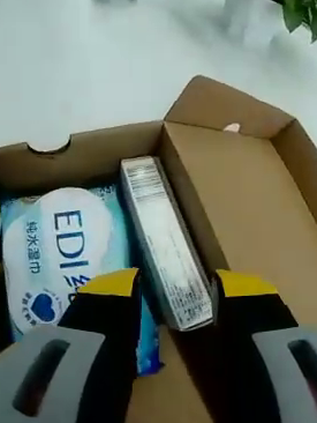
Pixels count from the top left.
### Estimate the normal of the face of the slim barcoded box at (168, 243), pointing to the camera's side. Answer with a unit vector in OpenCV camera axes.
[0.15, -0.36, -0.92]

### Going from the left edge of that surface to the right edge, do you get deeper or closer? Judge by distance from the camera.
Deeper

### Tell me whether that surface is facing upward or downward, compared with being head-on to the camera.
Up

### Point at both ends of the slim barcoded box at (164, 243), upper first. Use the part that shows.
(134, 156) and (197, 327)

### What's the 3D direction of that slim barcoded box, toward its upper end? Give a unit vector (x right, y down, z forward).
[-0.32, -0.90, 0.29]

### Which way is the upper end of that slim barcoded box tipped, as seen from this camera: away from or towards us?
Away

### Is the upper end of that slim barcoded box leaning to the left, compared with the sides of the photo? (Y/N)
Y

